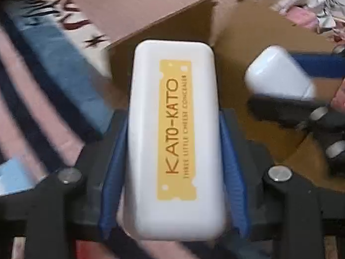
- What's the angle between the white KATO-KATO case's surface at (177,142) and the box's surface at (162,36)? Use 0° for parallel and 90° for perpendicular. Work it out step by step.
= Normal (right, down, forward): x=0.08, y=-0.30, z=-0.95
Other normal: x=0.65, y=0.62, z=-0.44
Result: 73 degrees
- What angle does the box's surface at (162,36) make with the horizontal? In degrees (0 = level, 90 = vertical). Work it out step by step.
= Normal (right, down, forward): x=0.65, y=0.62, z=-0.44
Up: x=0.04, y=-0.60, z=-0.80
Result: 89 degrees
